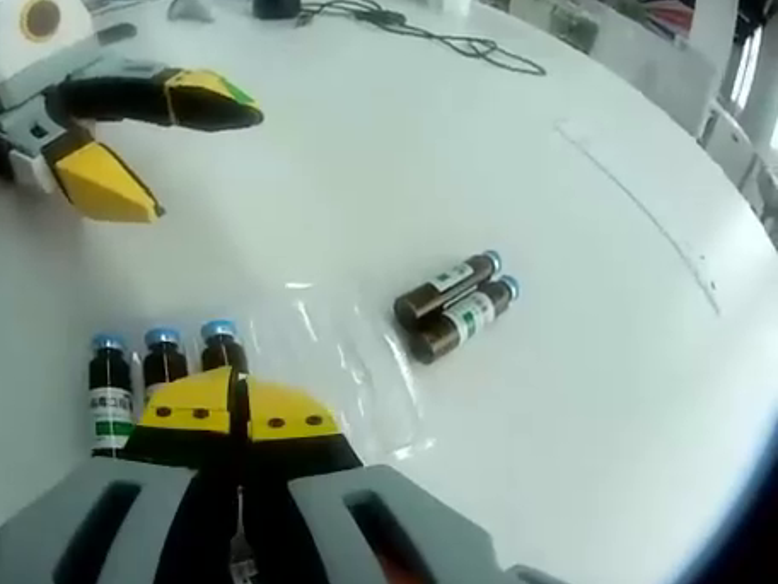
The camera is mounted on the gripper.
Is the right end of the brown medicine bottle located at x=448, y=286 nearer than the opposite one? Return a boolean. False
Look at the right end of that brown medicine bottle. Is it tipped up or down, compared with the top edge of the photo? Up.
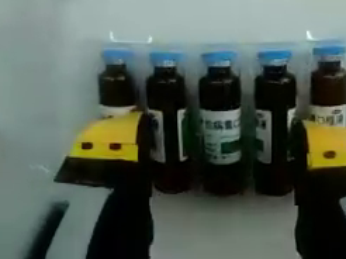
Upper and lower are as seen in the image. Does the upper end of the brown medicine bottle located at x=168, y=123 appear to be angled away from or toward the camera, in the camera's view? Toward.
